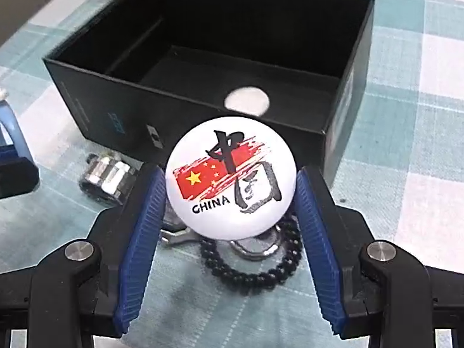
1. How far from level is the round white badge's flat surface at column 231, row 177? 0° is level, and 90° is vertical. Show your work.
Normal (right, down, forward): (-0.06, -0.30, -0.95)
Up: (-0.13, -0.57, -0.81)
Result: 18°.
